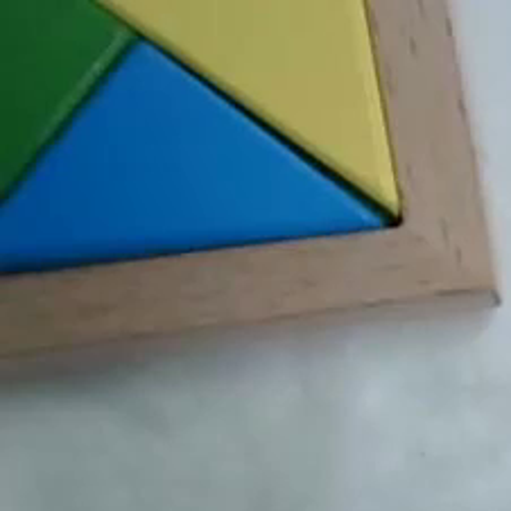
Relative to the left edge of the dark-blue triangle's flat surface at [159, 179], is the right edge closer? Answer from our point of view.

yes

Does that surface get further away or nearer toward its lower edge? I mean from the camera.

nearer

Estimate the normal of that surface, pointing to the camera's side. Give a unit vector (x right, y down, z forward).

(-0.36, -0.26, -0.90)

